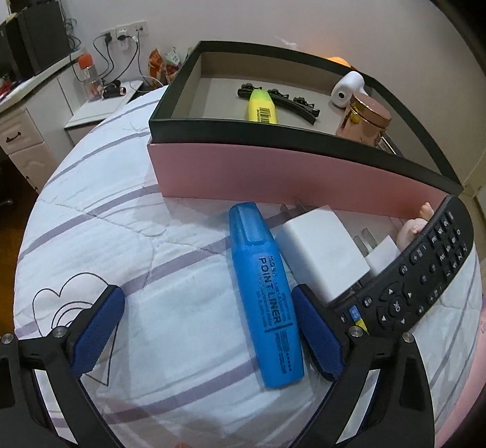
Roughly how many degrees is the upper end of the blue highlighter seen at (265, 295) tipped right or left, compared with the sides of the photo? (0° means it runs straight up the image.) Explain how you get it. Ends: upper (240, 202); lower (283, 387)
Result: 13° left
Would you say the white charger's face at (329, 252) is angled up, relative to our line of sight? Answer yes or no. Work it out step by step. Normal (right, down, forward): x=0.14, y=-0.53, z=-0.84
Result: yes
